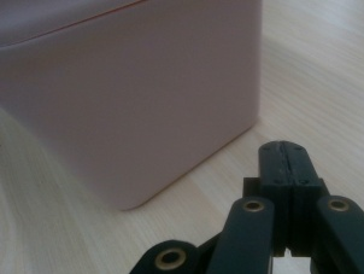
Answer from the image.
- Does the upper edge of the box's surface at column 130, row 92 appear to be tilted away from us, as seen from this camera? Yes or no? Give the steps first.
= Normal (right, down, forward): (0.53, 0.52, -0.67)
Result: No.
